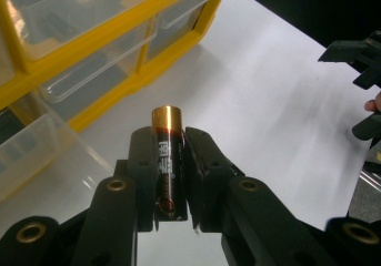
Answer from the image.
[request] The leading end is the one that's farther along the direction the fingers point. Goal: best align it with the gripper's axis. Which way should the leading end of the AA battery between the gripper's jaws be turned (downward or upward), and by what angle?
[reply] turn it down by 56°
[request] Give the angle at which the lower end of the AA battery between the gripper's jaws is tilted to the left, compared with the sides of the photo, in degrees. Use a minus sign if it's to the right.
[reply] -2
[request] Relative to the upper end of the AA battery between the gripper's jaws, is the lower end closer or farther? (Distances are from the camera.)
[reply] closer
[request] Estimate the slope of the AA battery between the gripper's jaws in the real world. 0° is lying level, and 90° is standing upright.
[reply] 8°
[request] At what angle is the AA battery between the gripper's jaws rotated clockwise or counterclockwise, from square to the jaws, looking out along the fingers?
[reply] 0°
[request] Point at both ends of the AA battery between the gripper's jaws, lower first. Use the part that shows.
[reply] (172, 221) and (168, 106)
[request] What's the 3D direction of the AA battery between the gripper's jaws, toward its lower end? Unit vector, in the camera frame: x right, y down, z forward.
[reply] (0.05, 0.96, -0.28)
